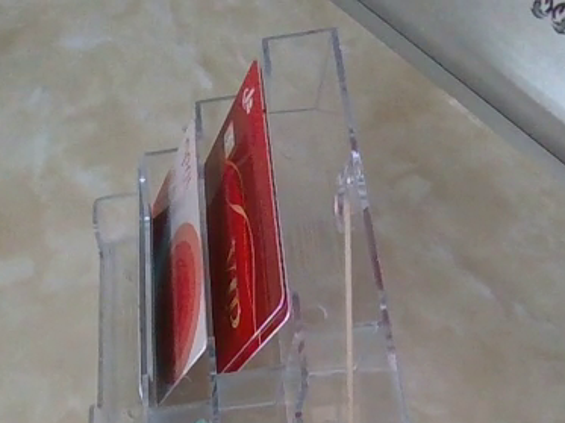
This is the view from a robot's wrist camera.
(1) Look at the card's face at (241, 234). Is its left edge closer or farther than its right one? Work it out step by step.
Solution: Normal (right, down, forward): x=-0.87, y=-0.22, z=-0.43
Result: farther
